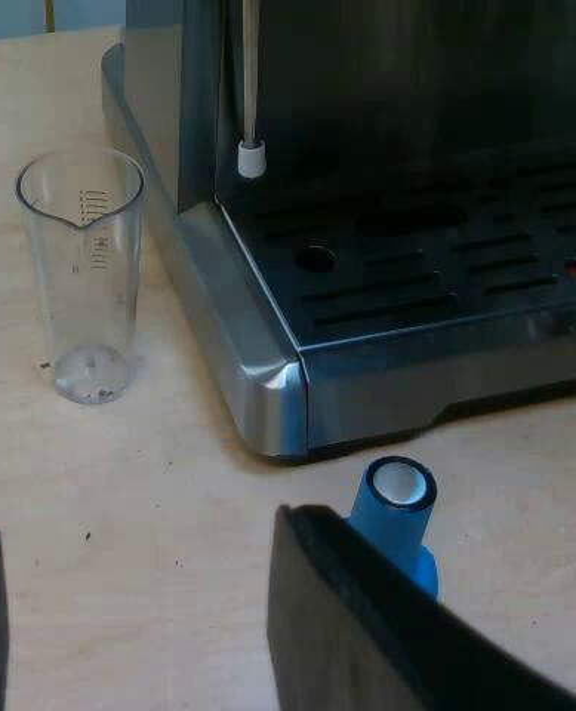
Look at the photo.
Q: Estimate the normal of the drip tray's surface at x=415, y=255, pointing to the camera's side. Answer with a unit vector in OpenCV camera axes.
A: [0.12, -0.70, -0.70]
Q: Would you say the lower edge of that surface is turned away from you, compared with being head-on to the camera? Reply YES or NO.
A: NO
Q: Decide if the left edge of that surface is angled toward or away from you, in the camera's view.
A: Toward.
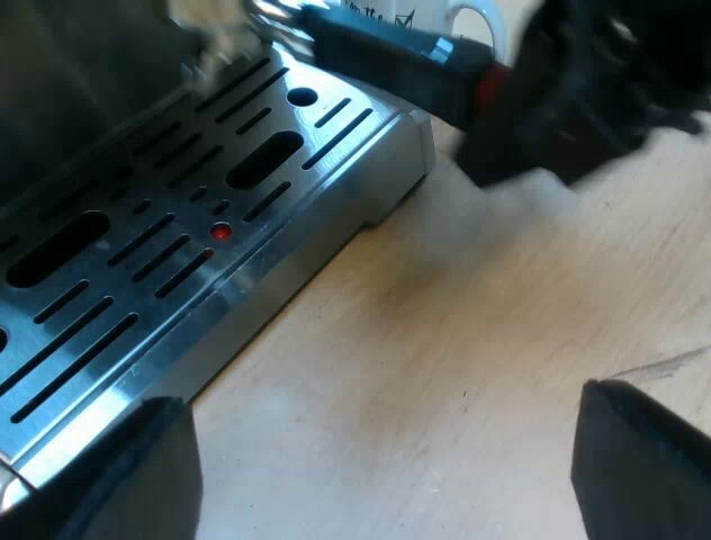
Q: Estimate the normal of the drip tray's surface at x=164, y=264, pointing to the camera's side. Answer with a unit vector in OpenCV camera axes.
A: [0.06, -0.62, -0.78]
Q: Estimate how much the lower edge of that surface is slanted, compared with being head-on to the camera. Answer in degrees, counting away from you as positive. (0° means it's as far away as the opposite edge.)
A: -39
